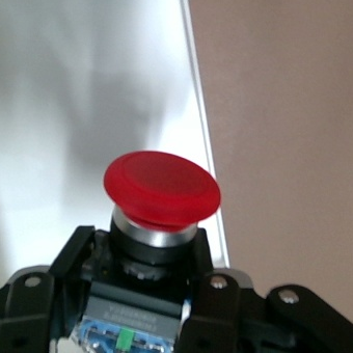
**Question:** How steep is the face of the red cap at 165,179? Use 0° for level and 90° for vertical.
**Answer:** 78°.

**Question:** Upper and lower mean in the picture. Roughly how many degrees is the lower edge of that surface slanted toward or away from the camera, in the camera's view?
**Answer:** Toward by 55°.

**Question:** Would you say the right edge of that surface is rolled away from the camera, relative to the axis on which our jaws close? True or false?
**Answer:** True.

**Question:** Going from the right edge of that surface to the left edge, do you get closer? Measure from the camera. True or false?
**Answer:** True.

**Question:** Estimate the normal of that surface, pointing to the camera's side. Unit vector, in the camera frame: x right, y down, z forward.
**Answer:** [0.17, -0.82, -0.55]

